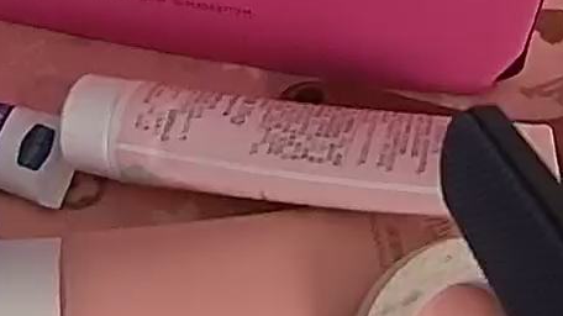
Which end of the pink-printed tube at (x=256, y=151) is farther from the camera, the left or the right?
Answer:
The left end.
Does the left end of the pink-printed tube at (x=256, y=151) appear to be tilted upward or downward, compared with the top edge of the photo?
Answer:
Upward.
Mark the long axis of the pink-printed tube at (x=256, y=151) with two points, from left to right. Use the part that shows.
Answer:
(x=60, y=112) and (x=454, y=179)
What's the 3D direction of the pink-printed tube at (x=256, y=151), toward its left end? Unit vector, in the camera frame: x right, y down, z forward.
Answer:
(-0.96, -0.17, 0.23)
